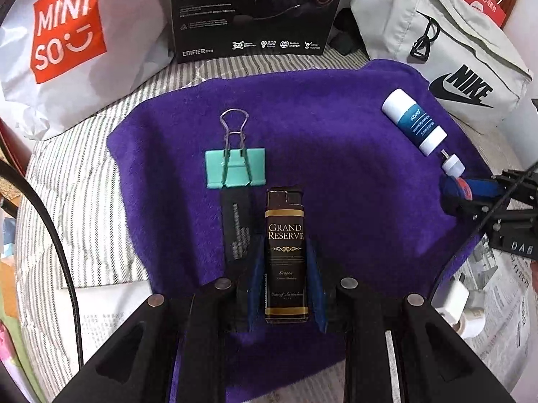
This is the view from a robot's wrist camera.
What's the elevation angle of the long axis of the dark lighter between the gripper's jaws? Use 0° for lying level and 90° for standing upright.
2 degrees

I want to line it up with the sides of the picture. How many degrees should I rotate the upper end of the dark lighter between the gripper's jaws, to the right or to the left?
0 degrees

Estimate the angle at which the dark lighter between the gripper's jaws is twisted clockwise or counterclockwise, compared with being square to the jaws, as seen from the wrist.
0 degrees

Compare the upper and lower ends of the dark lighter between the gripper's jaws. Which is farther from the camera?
upper

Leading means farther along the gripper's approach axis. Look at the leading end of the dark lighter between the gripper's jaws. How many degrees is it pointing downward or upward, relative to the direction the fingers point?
up by 48 degrees

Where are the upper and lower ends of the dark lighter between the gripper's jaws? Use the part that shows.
x=285, y=187 and x=285, y=323

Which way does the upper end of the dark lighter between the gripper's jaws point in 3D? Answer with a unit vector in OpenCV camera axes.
[0.03, -0.93, 0.38]

